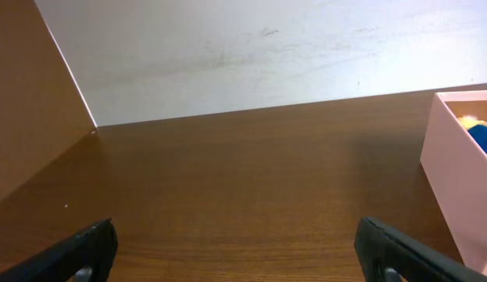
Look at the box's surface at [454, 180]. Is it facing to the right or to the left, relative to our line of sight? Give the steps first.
Normal (right, down, forward): [-0.94, -0.02, 0.34]
Result: to the left
